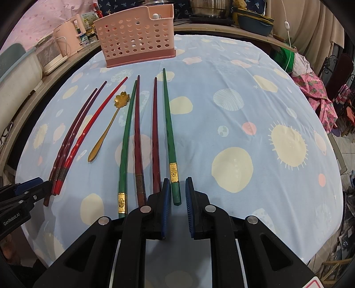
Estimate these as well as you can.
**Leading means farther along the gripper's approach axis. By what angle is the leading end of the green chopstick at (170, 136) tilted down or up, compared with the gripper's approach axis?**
44 deg up

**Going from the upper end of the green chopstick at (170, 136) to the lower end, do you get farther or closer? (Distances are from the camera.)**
closer

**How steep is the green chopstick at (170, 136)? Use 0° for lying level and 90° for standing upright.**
0 deg

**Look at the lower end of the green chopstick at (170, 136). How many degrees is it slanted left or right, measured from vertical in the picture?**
6 deg right

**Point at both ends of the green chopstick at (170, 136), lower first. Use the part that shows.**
(177, 205) and (163, 68)

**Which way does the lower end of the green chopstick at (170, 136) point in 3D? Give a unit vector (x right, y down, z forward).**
x=0.11, y=0.83, z=-0.55

